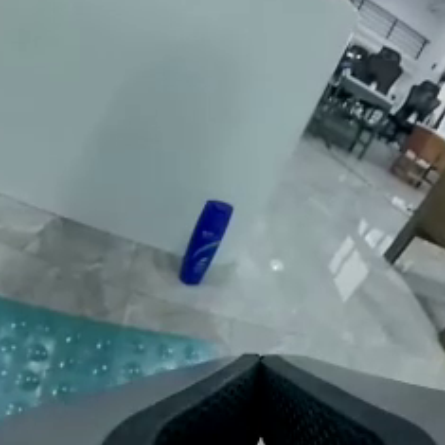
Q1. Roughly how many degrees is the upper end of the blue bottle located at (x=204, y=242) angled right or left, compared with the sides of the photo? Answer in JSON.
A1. {"direction": "right", "degrees": 24}

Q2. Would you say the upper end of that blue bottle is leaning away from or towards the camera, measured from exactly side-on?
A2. Towards.

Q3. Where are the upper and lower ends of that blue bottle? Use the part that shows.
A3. (x=223, y=201) and (x=186, y=284)

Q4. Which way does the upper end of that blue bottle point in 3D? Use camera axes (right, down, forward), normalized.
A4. (0.39, -0.83, -0.41)

